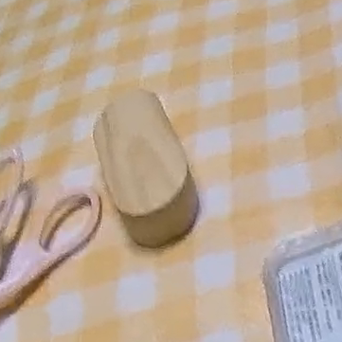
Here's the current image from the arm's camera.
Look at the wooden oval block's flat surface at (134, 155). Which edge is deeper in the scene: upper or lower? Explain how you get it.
Normal (right, down, forward): (-0.36, -0.63, -0.69)
Result: upper
